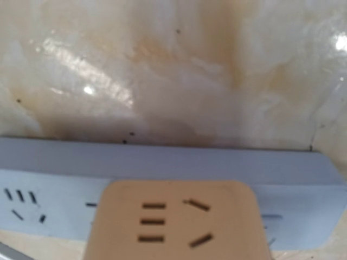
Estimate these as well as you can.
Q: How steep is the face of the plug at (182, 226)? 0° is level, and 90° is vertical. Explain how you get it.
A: Normal (right, down, forward): (0.01, -0.83, -0.56)
Up: (-0.04, 0.52, -0.86)
Result: 87 deg
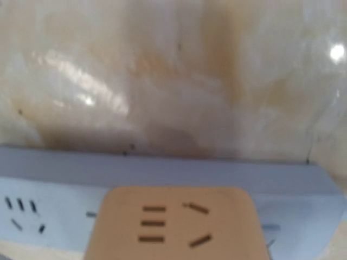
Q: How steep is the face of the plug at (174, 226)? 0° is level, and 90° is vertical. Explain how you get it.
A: Normal (right, down, forward): (0.04, -0.88, -0.47)
Up: (-0.03, 0.48, -0.88)
Result: 90 deg
